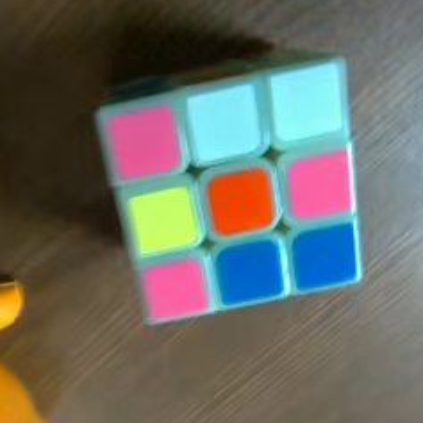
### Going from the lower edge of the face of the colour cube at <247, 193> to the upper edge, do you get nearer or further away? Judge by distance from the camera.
nearer

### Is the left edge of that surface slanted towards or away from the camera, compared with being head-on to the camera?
towards

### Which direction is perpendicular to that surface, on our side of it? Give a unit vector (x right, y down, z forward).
(0.14, 0.30, -0.94)

